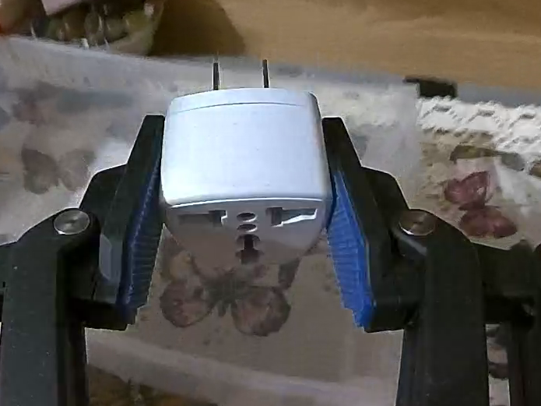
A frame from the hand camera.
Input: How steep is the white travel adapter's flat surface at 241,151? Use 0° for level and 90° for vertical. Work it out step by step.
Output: Normal (right, down, forward): [-0.05, -0.48, -0.88]
Up: [0.01, -0.59, -0.81]
Result: 8°
